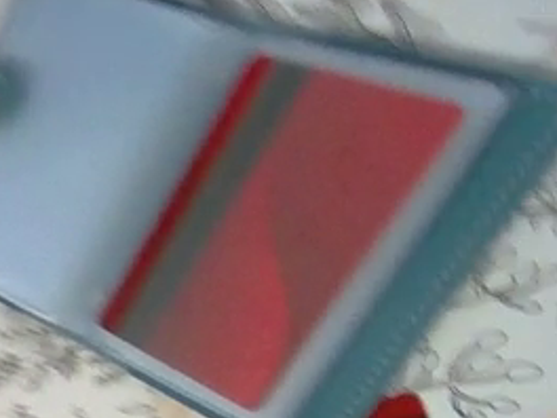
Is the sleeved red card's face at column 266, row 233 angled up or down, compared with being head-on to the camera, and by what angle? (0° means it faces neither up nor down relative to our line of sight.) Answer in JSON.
{"direction": "up", "degrees": 10}
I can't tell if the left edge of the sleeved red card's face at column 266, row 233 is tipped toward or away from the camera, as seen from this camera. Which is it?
Away.
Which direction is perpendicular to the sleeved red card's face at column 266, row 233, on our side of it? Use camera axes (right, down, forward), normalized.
x=-0.30, y=-0.18, z=-0.94
